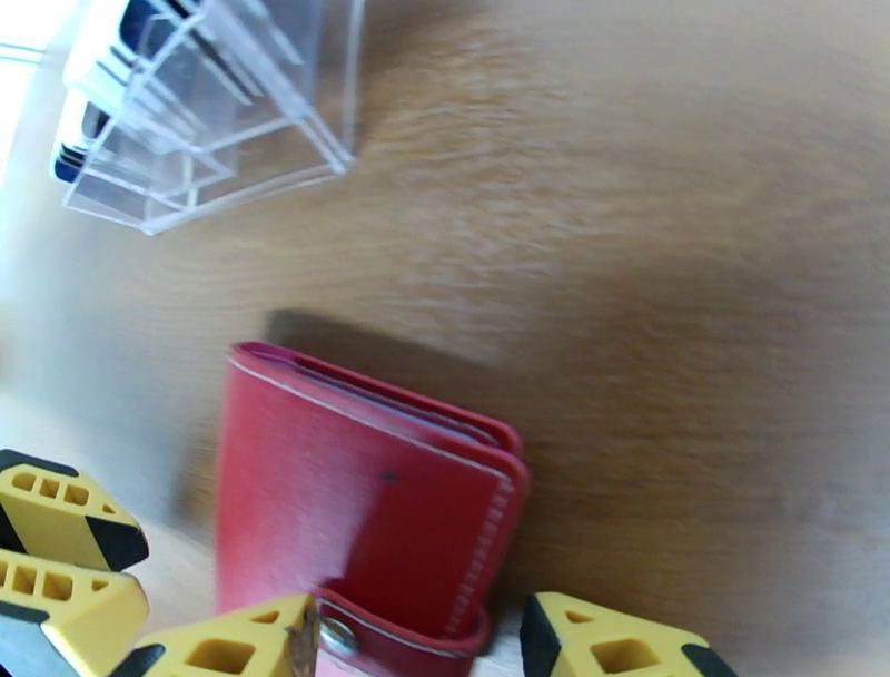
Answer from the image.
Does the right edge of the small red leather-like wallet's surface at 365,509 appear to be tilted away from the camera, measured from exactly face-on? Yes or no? No
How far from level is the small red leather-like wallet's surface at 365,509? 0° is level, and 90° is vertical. 2 degrees
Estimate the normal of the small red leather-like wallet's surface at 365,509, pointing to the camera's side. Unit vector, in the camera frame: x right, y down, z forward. [-0.37, 0.01, -0.93]
